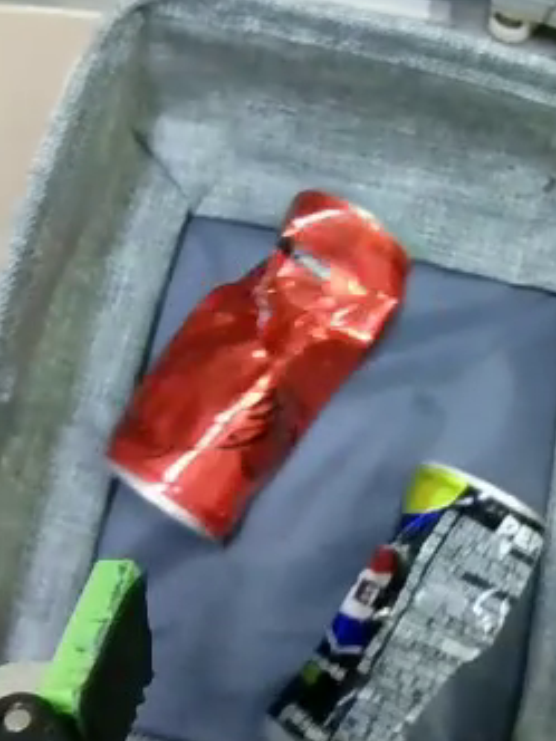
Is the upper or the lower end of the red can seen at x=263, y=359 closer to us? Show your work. Ends: lower x=149, y=498; upper x=378, y=221
Axis, upper to lower (right, down, forward): x=-0.62, y=0.75, z=-0.23
Result: The lower end.
